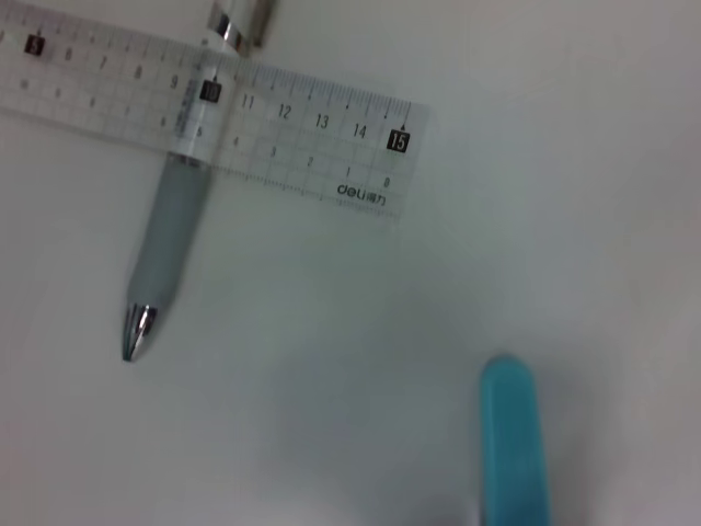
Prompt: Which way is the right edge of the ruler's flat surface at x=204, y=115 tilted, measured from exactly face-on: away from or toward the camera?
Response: Toward.

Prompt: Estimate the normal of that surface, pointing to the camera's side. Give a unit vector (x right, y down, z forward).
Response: [-0.15, -0.05, -0.99]

